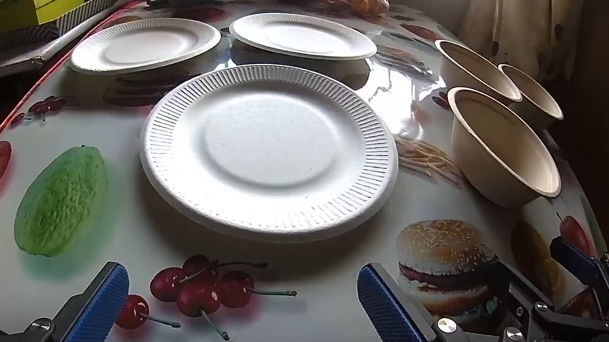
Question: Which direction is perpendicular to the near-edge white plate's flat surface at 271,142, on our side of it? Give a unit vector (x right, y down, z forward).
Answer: (0.18, -0.66, -0.73)

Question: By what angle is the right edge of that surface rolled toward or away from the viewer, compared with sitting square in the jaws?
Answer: 0 deg

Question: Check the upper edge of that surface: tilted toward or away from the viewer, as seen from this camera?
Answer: away from the viewer

